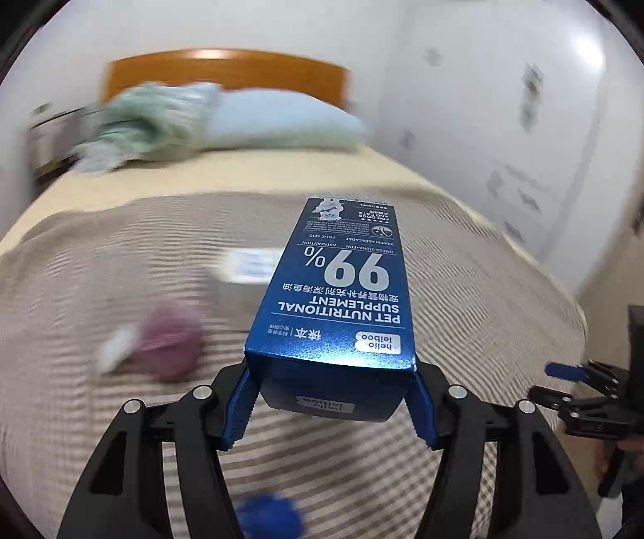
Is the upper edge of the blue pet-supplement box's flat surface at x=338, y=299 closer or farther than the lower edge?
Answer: farther
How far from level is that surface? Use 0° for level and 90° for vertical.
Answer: 14 degrees
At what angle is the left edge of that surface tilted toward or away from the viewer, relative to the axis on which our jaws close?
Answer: 0 degrees
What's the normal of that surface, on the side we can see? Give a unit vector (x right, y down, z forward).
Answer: (-0.01, -0.74, -0.67)
